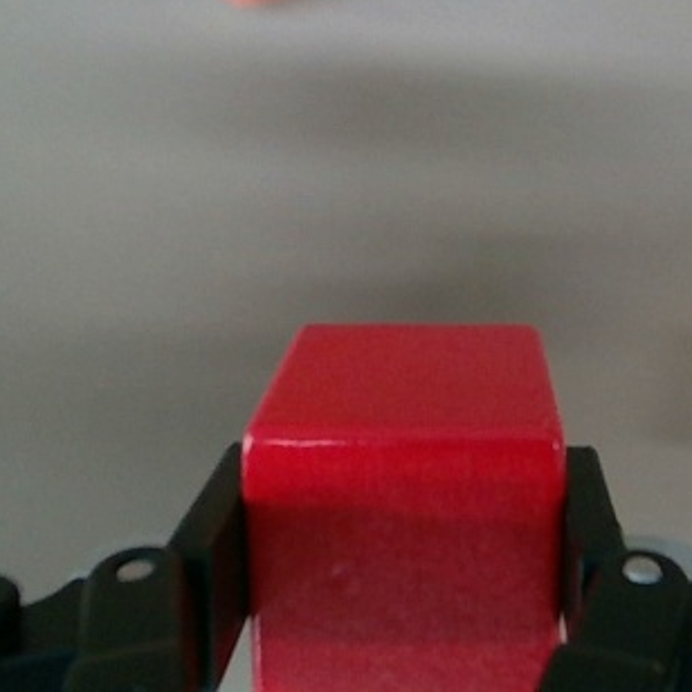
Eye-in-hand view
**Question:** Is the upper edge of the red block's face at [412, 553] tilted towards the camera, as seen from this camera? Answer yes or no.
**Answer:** yes

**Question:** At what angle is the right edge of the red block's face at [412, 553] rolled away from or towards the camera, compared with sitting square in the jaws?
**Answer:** away by 1 deg

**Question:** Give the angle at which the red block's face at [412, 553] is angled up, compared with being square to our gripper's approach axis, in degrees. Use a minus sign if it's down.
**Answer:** -4

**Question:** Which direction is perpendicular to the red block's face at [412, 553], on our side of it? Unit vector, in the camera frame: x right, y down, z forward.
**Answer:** (-0.11, 0.35, -0.93)

